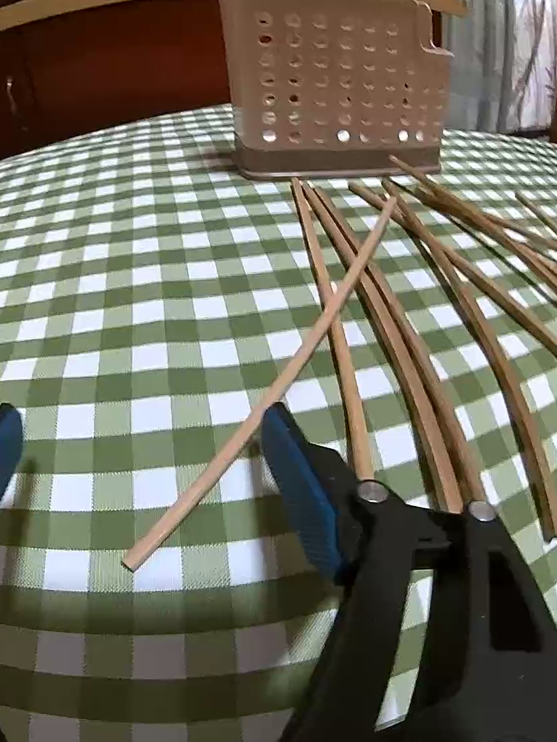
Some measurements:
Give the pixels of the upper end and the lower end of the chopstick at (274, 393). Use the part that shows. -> (395, 199) and (126, 566)
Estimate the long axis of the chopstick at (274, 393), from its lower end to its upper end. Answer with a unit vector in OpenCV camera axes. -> [0.50, -0.67, 0.54]
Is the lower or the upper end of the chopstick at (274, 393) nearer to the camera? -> lower
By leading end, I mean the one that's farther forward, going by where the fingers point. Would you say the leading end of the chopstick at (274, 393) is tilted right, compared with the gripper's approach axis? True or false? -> true
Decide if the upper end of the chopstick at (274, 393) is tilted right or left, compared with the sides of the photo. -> right
